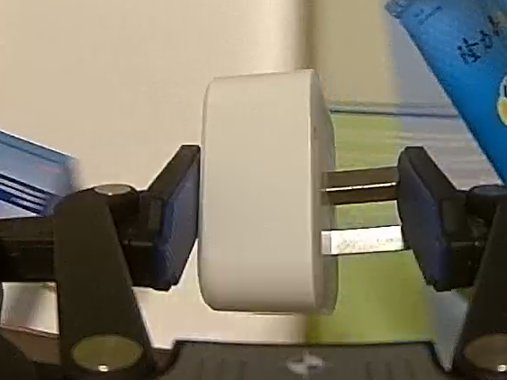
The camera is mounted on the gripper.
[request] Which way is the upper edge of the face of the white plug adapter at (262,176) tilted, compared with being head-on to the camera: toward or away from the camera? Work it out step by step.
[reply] Normal (right, down, forward): [-0.17, -0.30, -0.94]
Result: away from the camera
